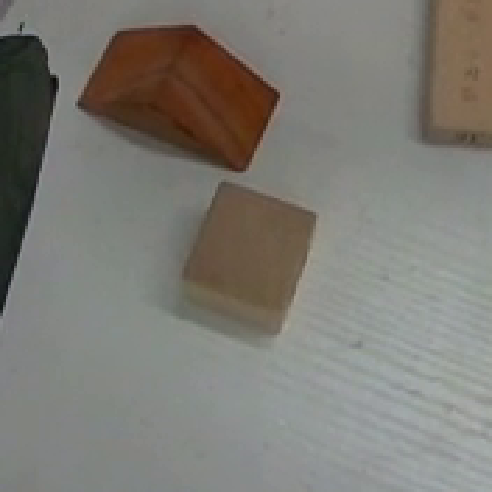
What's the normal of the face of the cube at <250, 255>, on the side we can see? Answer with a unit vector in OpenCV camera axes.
x=-0.02, y=-0.23, z=-0.97

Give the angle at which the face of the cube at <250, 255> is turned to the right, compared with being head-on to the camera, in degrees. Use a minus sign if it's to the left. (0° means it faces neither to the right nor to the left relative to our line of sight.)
-1

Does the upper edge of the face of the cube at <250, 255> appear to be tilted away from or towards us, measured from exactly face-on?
away

